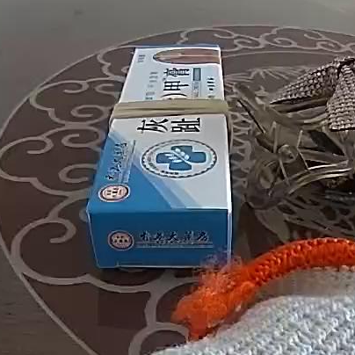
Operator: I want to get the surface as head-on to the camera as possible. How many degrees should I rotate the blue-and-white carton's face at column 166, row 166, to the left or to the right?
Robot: Turn it 6 degrees right.
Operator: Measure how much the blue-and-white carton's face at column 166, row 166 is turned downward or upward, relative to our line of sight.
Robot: 58 degrees up.
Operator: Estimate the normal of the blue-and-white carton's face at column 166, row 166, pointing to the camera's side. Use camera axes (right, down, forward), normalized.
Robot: x=-0.04, y=-0.84, z=-0.55
